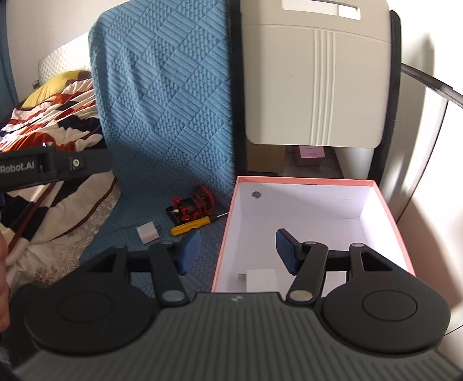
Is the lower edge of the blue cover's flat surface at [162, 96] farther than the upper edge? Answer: yes
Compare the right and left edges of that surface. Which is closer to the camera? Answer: the right edge
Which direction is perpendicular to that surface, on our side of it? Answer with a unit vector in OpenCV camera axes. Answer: [-0.21, 0.56, -0.80]
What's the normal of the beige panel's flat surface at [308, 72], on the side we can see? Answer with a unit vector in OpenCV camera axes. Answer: [-0.12, 0.55, -0.83]
